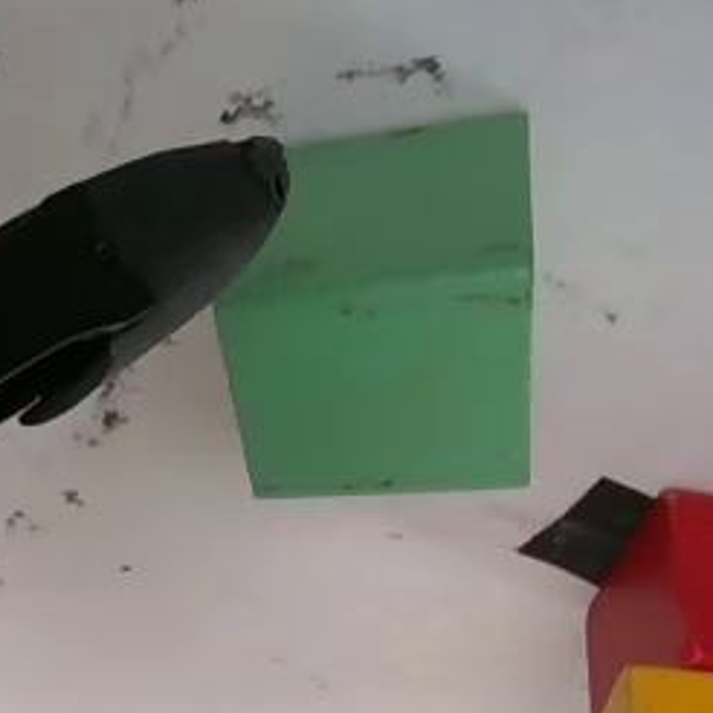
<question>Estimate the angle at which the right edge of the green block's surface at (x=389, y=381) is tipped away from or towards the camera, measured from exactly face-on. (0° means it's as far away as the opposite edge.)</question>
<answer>1 degree towards</answer>
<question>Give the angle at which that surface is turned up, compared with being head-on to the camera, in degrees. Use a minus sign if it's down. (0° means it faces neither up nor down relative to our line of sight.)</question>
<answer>-39</answer>
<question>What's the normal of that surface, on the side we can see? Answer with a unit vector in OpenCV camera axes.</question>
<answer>x=-0.03, y=0.61, z=-0.79</answer>
